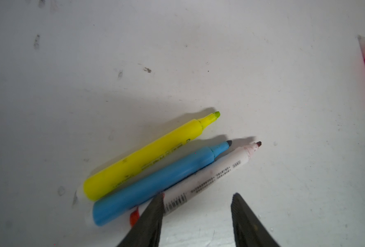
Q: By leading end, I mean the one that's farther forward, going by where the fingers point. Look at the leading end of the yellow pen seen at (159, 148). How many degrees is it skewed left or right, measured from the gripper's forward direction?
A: right by 59 deg
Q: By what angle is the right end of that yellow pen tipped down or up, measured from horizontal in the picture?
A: up by 31 deg
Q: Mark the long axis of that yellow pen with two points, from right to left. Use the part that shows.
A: (219, 112) and (76, 198)
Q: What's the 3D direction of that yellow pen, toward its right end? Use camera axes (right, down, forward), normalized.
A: x=0.85, y=-0.45, z=0.25
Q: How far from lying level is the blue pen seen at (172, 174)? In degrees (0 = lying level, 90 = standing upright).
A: 0 deg
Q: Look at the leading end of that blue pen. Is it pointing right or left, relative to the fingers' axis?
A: right
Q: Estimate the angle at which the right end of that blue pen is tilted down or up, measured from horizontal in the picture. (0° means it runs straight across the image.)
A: up by 29 deg
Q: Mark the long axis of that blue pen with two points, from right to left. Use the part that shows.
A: (231, 141) and (92, 218)
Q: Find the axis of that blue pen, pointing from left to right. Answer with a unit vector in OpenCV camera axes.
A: x=0.90, y=-0.36, z=0.26
